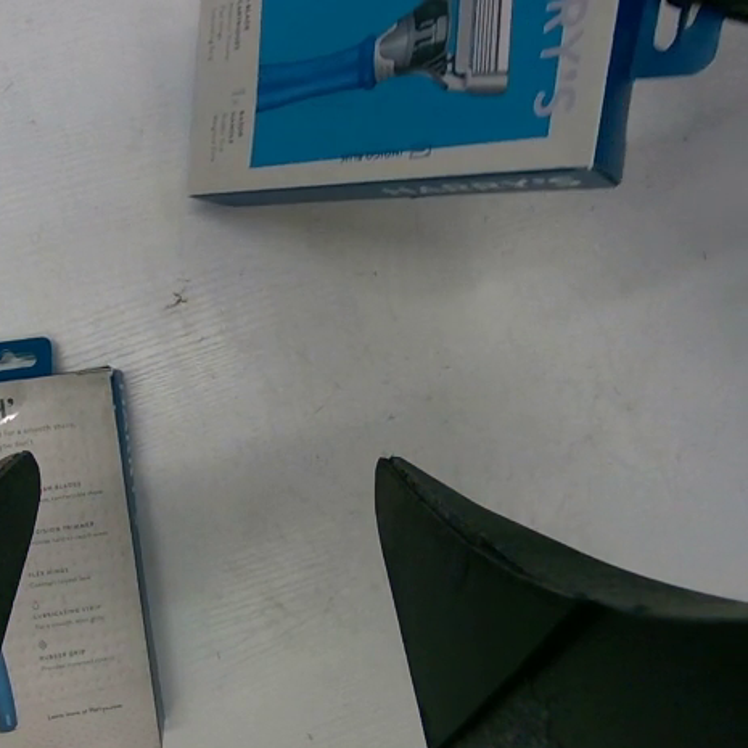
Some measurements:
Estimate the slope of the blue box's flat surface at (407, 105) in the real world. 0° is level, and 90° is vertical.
49°

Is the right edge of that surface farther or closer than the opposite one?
closer

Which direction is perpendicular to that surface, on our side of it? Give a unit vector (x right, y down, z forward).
(-0.54, -0.06, -0.84)

